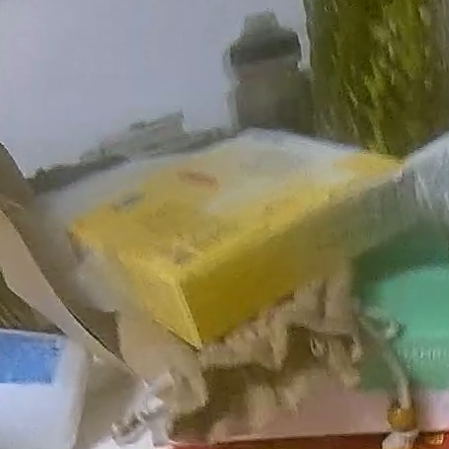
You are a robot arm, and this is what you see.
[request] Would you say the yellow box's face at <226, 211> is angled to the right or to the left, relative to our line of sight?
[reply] to the left
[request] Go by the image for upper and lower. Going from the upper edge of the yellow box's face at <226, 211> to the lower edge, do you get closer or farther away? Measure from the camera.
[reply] closer
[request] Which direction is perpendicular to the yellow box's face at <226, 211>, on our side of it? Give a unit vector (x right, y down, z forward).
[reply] x=-0.27, y=-0.87, z=-0.40
